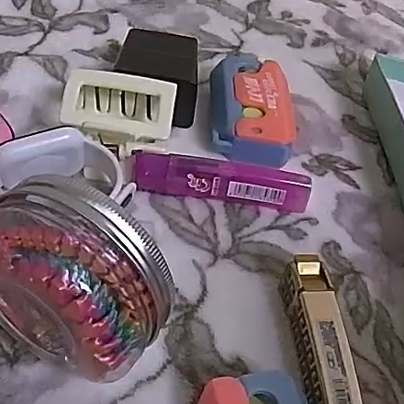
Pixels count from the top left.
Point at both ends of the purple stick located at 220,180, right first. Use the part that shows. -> 310,197 and 130,168
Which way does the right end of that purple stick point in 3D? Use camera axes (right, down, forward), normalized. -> (0.98, 0.12, 0.14)
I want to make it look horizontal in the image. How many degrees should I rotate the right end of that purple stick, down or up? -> Turn it up by 9°
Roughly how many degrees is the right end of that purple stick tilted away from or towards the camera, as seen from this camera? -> Away by 10°
